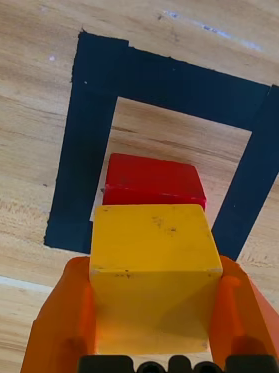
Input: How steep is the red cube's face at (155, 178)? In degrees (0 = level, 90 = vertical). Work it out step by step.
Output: Normal (right, down, forward): [0.15, -0.91, -0.40]
Up: [0.01, 0.38, -0.93]
Result: 89°
